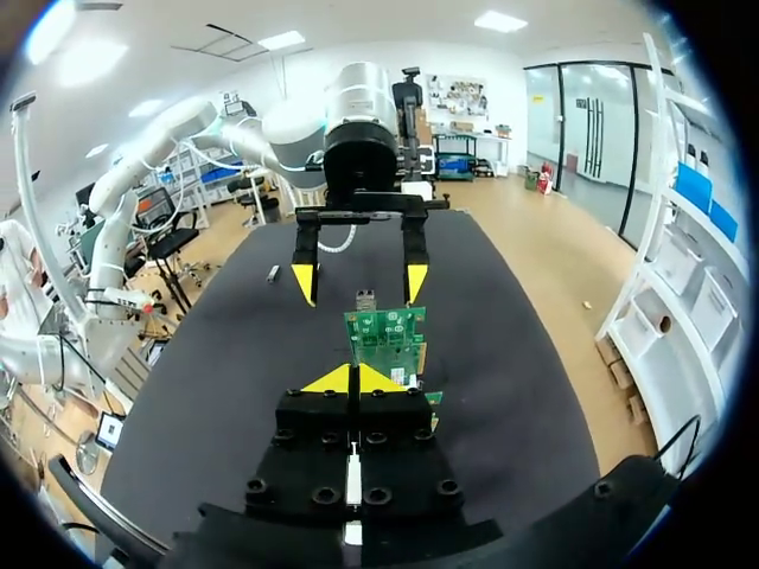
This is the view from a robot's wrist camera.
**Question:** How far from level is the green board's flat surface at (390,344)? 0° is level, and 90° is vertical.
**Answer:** 90 deg

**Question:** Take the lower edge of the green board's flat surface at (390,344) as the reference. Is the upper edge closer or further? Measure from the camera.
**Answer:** Closer

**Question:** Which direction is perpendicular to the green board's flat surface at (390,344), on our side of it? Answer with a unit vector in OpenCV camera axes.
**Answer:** (0.05, 0.61, -0.79)

